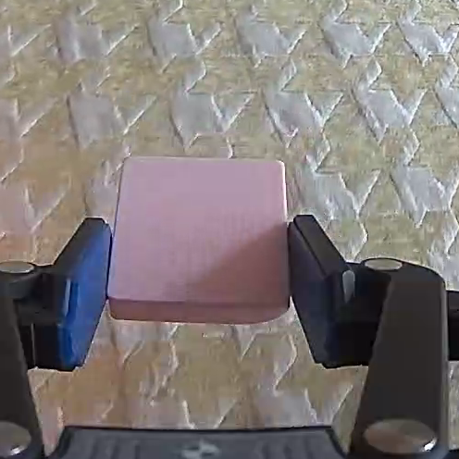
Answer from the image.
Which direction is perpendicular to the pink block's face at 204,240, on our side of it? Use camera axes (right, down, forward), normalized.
x=-0.01, y=-0.43, z=-0.90

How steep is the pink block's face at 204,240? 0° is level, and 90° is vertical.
9 degrees

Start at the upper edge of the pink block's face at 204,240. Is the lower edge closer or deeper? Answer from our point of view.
Closer

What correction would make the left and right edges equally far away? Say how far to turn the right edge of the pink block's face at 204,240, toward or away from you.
Turn it away from me by 3 degrees

